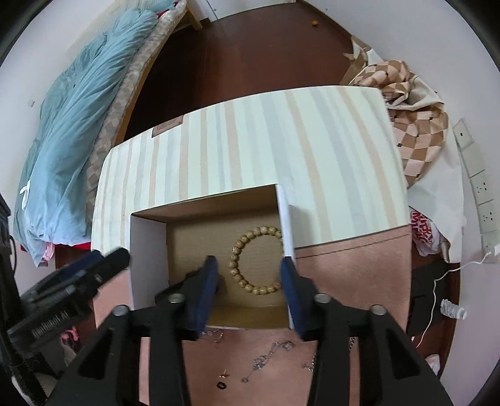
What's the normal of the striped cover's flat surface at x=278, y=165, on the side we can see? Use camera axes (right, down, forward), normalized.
(-0.28, -0.24, -0.93)

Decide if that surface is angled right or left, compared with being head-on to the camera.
left

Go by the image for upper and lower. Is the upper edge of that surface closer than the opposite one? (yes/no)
no

